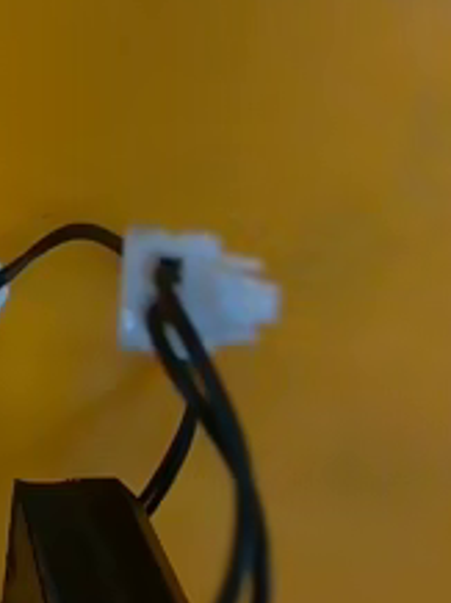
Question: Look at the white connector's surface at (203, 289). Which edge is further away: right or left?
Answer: the right edge

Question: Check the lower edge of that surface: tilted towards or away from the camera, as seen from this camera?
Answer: away from the camera

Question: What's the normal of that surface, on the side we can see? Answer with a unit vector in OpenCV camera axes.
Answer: x=0.35, y=0.55, z=-0.75

